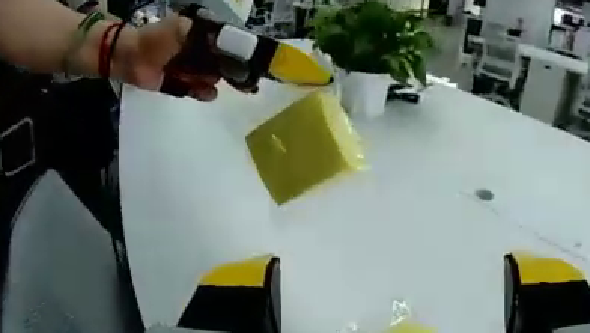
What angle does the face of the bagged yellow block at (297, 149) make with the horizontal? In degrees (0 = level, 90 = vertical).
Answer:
68 degrees.
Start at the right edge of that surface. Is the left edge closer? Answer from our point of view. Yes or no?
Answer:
No.
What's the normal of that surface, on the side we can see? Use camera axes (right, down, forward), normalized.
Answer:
(-0.50, 0.10, -0.86)
